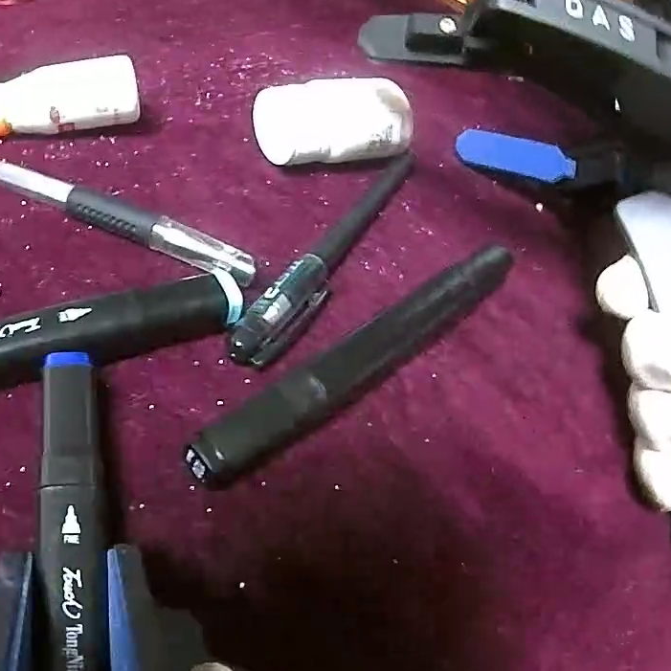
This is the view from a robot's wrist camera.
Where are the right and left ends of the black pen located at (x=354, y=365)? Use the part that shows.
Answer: (x=507, y=248) and (x=192, y=476)
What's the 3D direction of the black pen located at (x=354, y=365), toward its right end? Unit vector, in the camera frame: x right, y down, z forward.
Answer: x=0.65, y=-0.42, z=0.64
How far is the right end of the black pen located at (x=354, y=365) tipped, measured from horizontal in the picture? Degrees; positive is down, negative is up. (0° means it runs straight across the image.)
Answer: -36
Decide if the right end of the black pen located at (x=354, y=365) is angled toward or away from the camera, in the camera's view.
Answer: Away
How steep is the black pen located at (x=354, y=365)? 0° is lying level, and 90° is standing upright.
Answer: 0 deg
